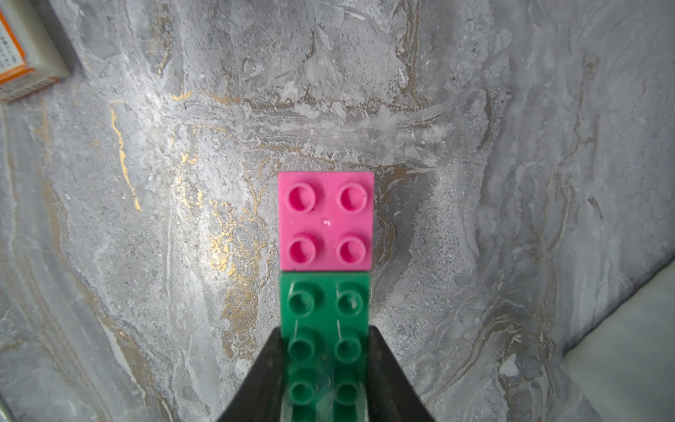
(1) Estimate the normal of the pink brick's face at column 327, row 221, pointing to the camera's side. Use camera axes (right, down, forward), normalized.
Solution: (0.05, 0.05, -1.00)
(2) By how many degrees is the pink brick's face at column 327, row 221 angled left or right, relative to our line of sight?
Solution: right by 1 deg
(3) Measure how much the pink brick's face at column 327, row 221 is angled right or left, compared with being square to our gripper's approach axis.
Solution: right by 1 deg
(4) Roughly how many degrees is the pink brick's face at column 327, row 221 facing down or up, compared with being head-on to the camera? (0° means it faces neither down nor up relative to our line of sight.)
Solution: down by 5 deg
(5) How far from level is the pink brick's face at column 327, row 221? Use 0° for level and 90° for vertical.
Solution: 9 deg
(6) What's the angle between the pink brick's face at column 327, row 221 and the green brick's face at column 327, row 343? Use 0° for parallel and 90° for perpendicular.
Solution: 2 deg
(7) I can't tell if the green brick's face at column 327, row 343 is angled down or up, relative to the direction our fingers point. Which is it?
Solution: up
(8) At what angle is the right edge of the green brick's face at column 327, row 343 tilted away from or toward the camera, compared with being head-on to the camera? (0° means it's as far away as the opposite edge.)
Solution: away by 2 deg
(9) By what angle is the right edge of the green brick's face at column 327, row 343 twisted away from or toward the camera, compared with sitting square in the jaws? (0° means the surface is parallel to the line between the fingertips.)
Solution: away by 2 deg
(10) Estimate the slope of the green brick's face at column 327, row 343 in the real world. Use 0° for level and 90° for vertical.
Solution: 8 deg
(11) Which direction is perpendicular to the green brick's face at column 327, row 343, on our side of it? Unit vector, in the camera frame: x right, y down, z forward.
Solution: (0.07, 0.07, -1.00)
